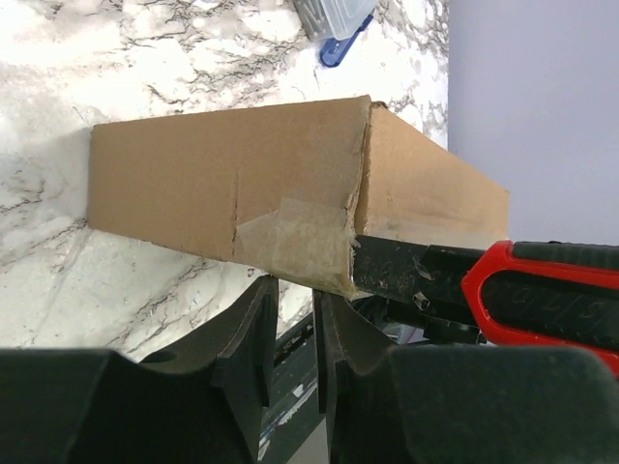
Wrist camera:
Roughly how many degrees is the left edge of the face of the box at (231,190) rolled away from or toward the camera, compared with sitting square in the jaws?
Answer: Away by 35°
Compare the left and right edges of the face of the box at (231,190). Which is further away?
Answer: Left
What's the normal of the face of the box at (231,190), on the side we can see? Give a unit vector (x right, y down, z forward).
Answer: (-0.57, 0.00, -0.82)
